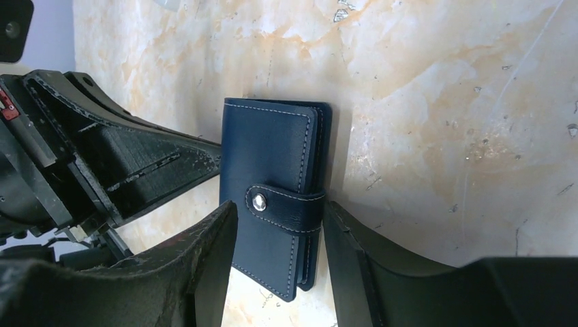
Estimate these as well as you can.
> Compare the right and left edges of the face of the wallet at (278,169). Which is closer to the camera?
the right edge
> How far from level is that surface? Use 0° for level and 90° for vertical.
4 deg
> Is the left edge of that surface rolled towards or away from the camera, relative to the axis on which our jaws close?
away
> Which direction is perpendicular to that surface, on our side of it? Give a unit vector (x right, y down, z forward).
[-0.66, 0.08, -0.75]
